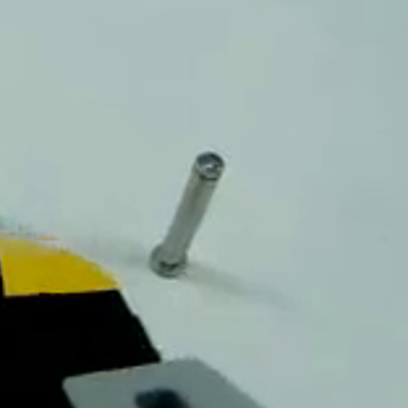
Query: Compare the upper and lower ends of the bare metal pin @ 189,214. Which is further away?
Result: the lower end
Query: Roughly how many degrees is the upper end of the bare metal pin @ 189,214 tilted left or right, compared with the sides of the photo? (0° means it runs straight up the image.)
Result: 23° right
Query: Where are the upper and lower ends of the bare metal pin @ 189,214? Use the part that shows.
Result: 213,153 and 161,275
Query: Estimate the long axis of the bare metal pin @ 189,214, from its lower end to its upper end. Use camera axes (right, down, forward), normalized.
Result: x=0.27, y=-0.66, z=-0.70
